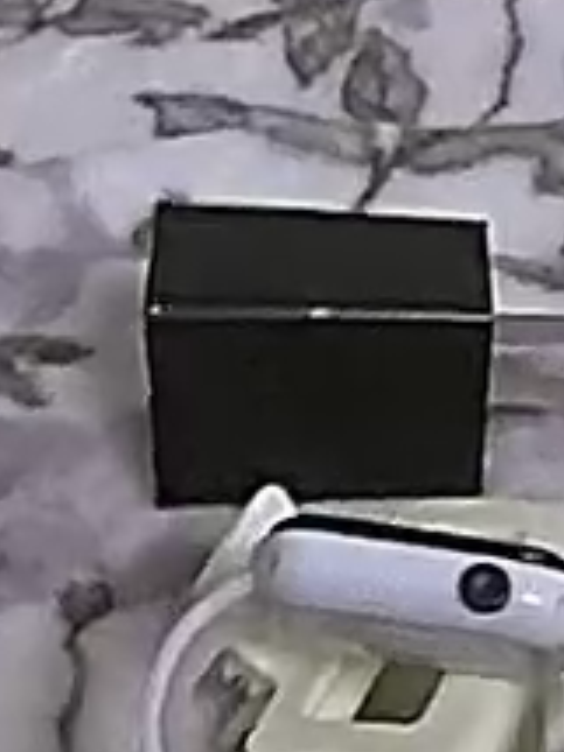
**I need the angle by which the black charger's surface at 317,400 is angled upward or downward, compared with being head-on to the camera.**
Down by 37°

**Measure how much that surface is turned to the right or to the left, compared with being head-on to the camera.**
Right by 2°

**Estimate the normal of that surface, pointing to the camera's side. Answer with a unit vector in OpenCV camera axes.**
[0.02, 0.59, -0.80]

